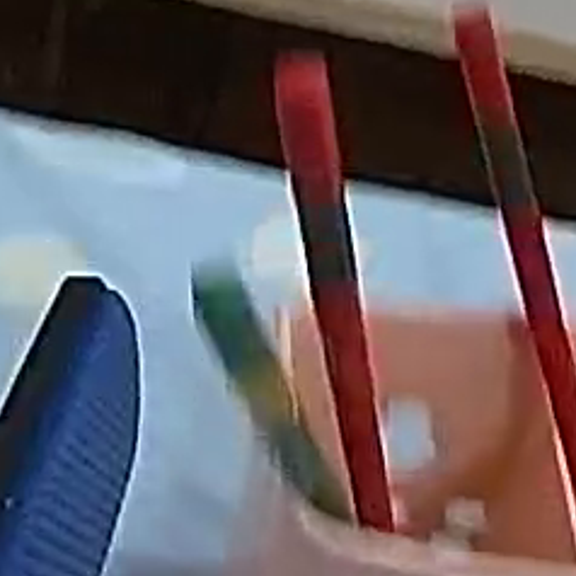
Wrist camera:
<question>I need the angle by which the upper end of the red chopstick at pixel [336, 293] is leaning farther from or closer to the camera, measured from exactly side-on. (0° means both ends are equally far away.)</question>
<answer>Closer by 48°</answer>
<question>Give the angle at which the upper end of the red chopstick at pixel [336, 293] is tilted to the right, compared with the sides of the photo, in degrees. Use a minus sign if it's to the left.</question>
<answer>-10</answer>
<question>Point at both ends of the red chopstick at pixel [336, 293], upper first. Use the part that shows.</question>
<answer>[295, 52] and [379, 533]</answer>
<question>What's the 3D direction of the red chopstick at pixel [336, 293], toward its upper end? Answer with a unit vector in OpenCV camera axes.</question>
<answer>x=-0.14, y=-0.68, z=-0.72</answer>
